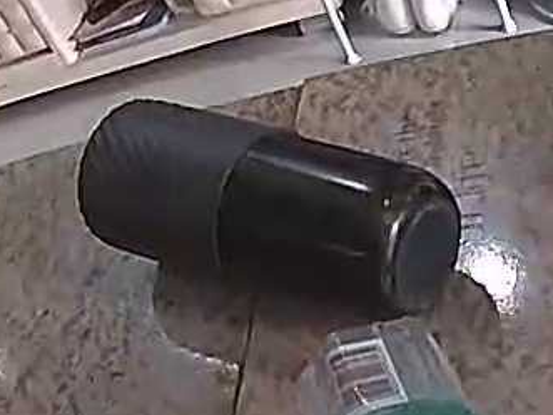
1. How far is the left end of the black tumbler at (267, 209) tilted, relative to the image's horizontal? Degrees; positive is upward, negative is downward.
15
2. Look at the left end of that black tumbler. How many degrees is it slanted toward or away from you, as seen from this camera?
Away from me by 35 degrees.
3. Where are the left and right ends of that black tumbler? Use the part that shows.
(81, 160) and (453, 262)
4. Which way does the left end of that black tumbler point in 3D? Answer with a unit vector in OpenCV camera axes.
(-0.80, -0.22, 0.55)
